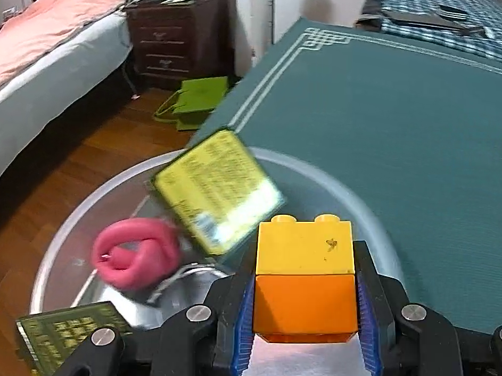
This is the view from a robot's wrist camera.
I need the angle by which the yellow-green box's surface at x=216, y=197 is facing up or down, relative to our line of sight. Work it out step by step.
Normal (right, down, forward): [0.37, -0.16, -0.92]
Result: up by 8 deg

